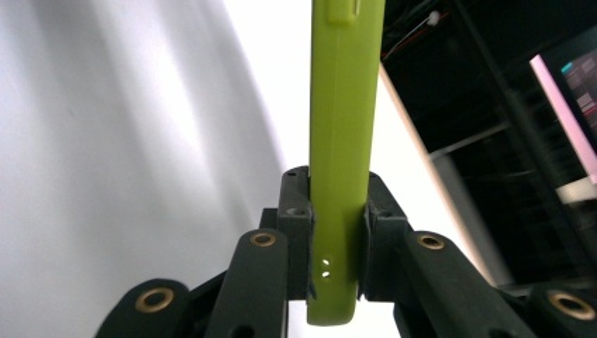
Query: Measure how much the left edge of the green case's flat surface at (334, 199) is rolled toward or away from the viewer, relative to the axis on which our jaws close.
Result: away by 1°
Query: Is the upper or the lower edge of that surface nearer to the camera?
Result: upper
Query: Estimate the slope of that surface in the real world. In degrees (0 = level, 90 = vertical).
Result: 61°
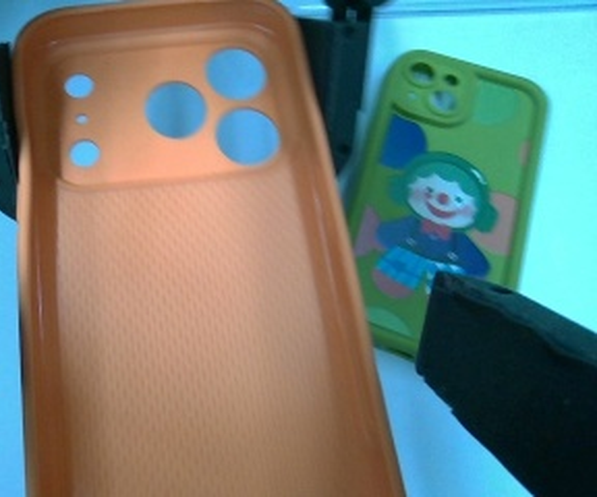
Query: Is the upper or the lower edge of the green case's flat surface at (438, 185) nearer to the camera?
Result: lower
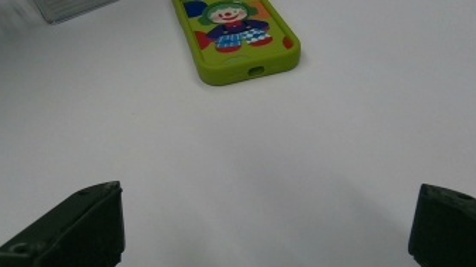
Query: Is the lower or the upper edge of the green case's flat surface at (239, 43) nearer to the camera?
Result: lower
